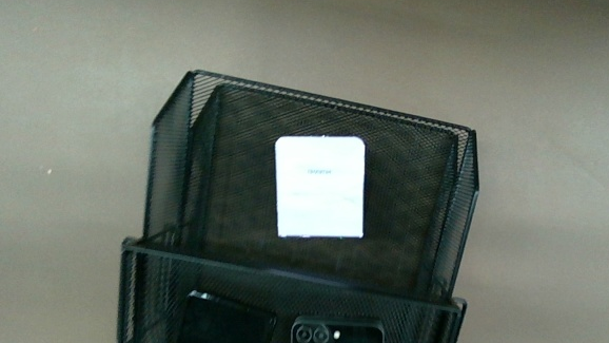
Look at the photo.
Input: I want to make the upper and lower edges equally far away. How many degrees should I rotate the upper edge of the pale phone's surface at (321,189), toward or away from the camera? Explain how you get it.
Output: Normal (right, down, forward): [-0.09, 0.04, -1.00]
Result: turn it away from the camera by 5°
